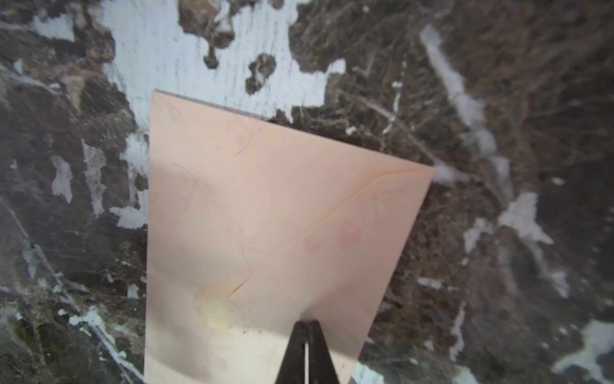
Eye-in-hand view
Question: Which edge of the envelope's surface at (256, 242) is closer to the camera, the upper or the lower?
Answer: The upper edge.

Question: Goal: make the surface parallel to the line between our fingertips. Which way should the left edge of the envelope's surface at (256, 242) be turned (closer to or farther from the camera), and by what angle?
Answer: Turn it closer to the camera by 14°.

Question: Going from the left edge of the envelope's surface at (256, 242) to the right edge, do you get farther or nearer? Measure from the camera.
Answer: Nearer.

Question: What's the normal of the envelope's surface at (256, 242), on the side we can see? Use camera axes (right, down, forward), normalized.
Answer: (-0.22, 0.23, -0.95)

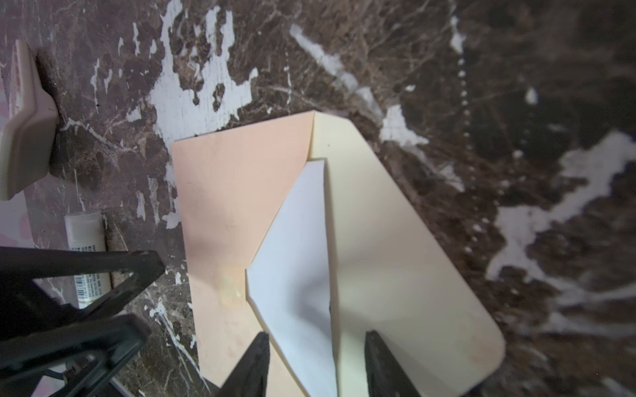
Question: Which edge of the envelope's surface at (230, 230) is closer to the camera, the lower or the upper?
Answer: The upper edge.

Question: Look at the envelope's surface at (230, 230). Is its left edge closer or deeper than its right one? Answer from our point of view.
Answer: Deeper.

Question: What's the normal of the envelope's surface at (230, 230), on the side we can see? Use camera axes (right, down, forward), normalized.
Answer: (-0.49, 0.12, -0.86)

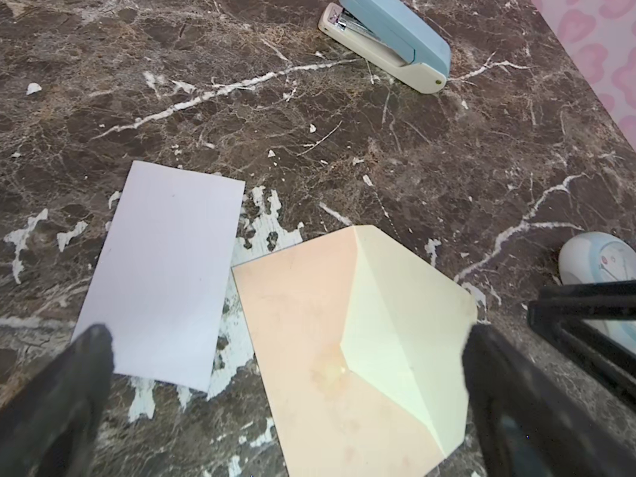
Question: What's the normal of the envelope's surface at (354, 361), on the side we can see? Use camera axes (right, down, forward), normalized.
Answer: (0.42, -0.28, -0.86)

